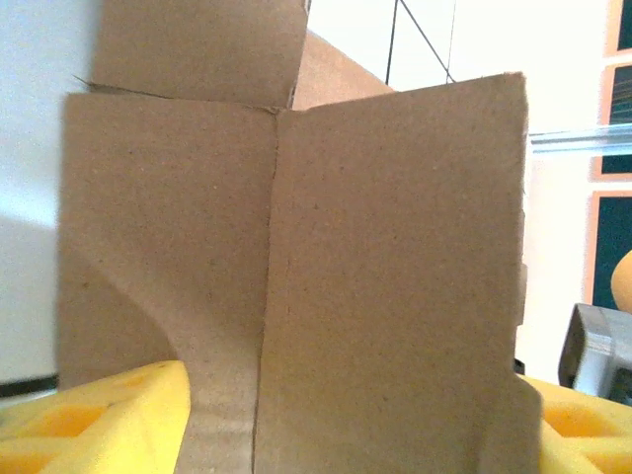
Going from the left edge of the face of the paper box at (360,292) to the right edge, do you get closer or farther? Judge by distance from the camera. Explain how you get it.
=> Normal (right, down, forward): (-0.54, 0.04, -0.84)
Result: Closer
